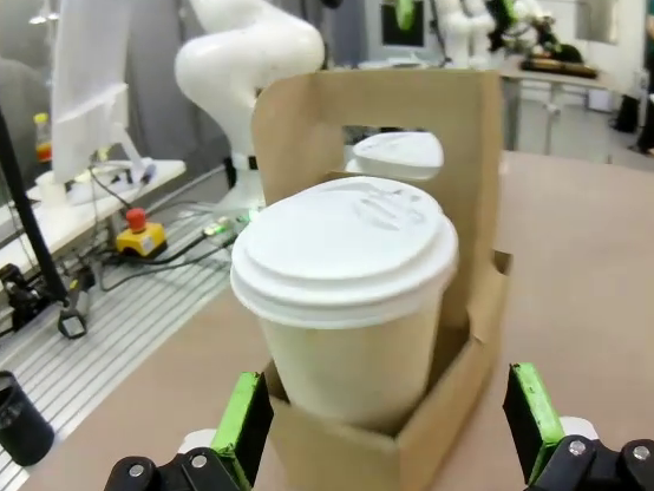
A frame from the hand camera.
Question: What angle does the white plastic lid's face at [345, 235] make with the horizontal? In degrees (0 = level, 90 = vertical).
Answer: 7°

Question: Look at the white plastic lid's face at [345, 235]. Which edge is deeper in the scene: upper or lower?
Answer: The upper edge

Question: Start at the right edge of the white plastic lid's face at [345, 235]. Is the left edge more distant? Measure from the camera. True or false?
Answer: True

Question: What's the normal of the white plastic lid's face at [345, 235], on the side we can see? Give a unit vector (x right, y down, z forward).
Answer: x=-0.12, y=-0.80, z=-0.58

